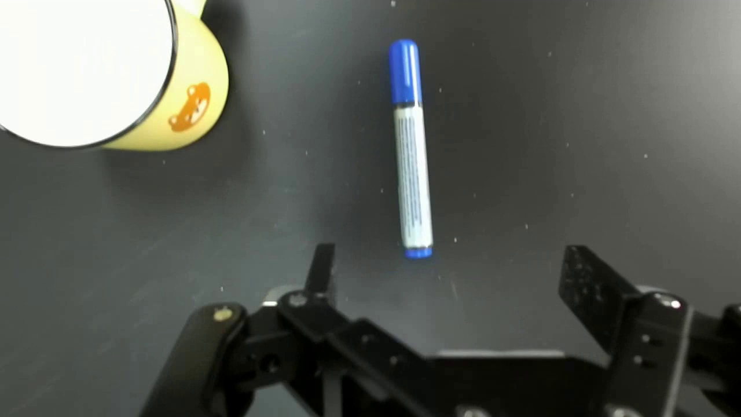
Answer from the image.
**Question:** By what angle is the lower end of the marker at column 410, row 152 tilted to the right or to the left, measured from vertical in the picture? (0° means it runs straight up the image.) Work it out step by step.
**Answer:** Ends: lower column 419, row 258; upper column 400, row 39
Result: 5° to the right

